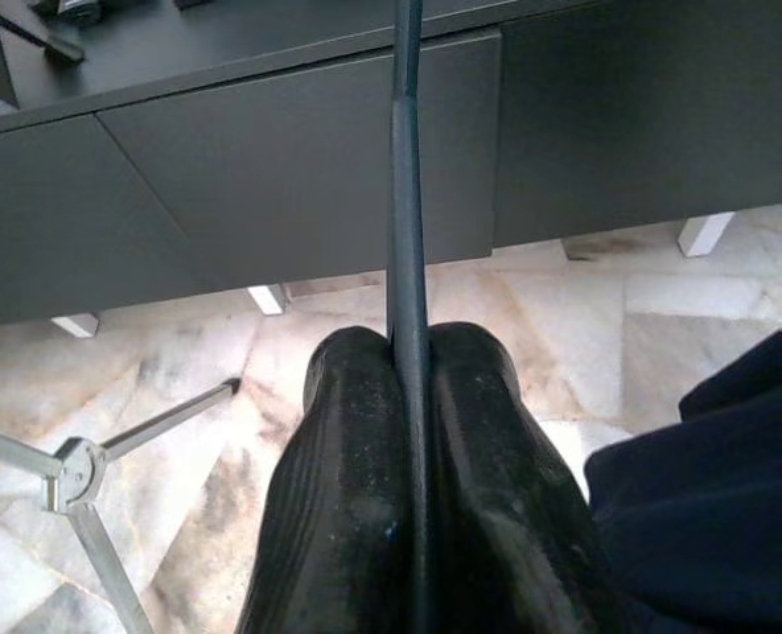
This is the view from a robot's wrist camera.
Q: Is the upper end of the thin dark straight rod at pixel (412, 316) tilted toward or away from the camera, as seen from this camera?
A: away
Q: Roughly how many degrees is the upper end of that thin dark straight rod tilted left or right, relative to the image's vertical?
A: 3 degrees left
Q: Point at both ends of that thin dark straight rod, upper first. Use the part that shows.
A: (397, 0) and (426, 633)
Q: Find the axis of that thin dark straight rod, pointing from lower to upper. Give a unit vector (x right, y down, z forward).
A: (-0.02, -0.85, 0.53)
